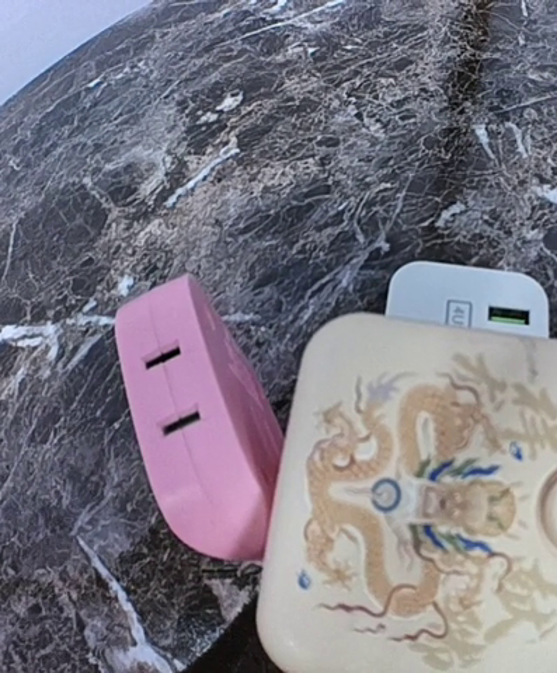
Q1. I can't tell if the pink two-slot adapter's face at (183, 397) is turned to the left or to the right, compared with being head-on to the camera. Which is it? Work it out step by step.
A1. Normal (right, down, forward): x=-0.20, y=-0.45, z=-0.87
Result: left

